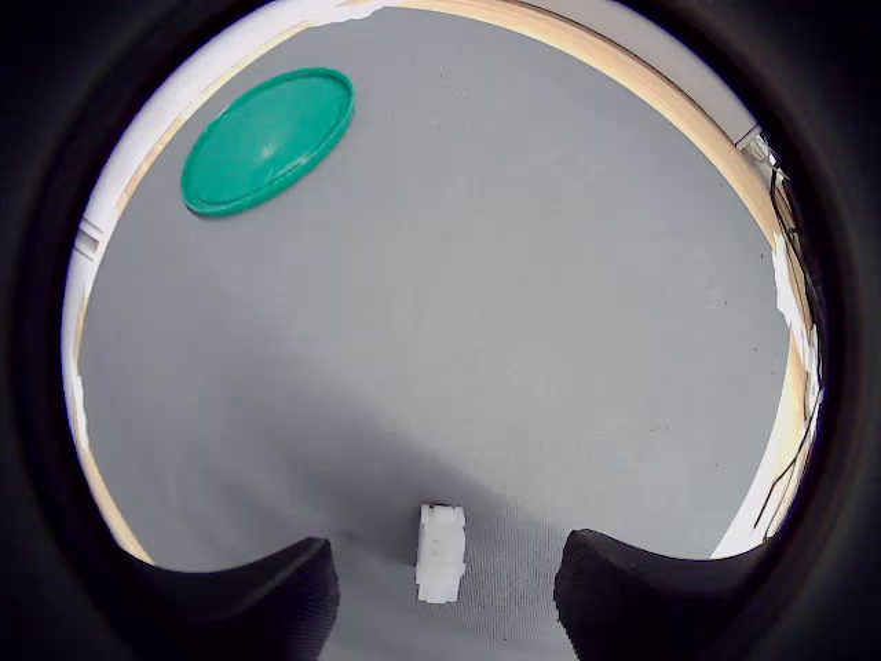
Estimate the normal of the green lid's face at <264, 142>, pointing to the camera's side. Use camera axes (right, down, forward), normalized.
[0.03, -0.15, -0.99]

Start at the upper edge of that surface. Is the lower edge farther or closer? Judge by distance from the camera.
Closer.

